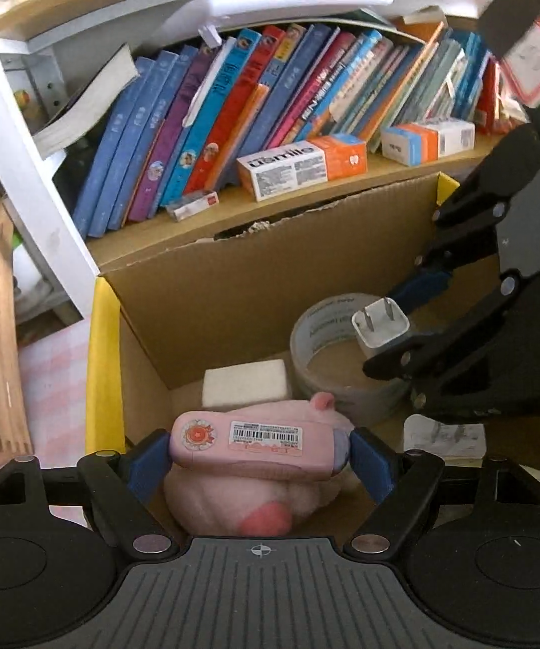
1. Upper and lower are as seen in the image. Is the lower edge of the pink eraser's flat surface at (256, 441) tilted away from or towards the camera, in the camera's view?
Towards
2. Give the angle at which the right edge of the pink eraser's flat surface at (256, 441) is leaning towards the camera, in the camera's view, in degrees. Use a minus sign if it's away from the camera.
-2
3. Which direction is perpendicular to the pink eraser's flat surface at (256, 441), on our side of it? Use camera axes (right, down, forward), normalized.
(0.06, -0.64, -0.77)
